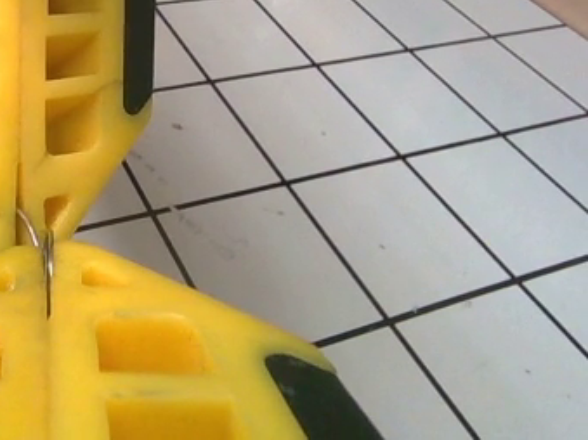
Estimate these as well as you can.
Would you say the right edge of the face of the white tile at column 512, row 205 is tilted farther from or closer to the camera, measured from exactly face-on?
Farther
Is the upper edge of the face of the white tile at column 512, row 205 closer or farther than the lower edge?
Farther
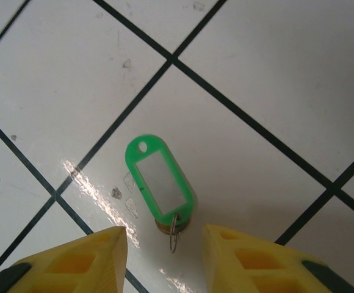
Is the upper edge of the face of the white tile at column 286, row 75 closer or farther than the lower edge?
Farther
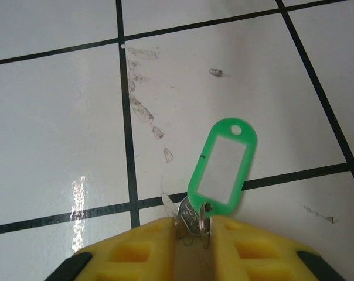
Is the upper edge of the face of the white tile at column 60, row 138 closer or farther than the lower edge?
Farther
